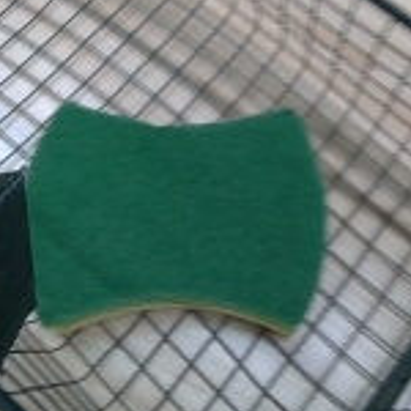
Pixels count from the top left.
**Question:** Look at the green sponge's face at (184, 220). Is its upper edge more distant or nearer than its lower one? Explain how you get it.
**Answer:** Normal (right, down, forward): x=0.02, y=-0.28, z=-0.96
Result: more distant

